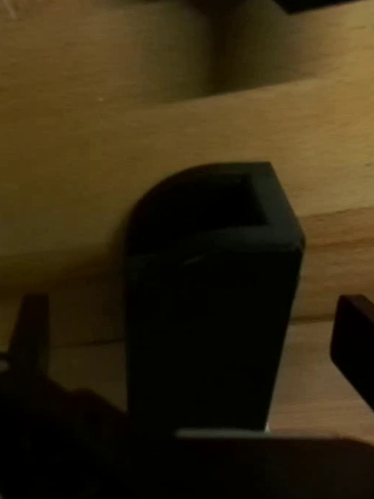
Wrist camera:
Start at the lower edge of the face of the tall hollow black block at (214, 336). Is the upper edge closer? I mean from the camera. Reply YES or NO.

YES

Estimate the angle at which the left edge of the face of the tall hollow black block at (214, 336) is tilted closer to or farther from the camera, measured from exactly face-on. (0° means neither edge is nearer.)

closer by 7 degrees

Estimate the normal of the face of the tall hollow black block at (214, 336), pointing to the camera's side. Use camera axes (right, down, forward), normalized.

x=0.06, y=0.59, z=-0.81

